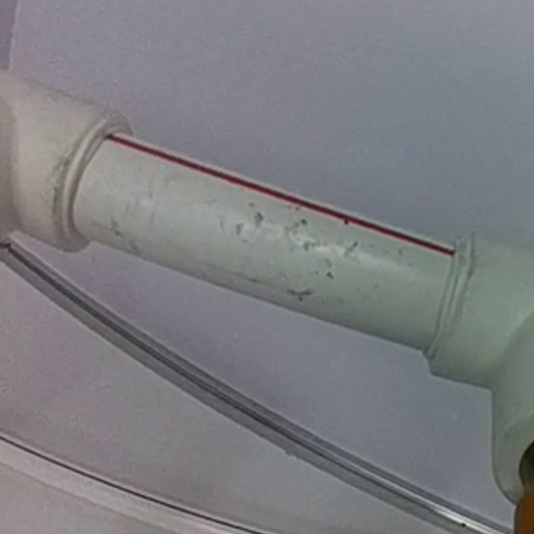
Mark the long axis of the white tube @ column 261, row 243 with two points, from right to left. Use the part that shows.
column 443, row 305 and column 81, row 177
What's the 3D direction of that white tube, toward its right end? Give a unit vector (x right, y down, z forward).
[0.94, 0.32, -0.14]
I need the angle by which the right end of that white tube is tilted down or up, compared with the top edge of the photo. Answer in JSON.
{"direction": "down", "degrees": 20}
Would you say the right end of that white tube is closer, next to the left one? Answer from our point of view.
Yes
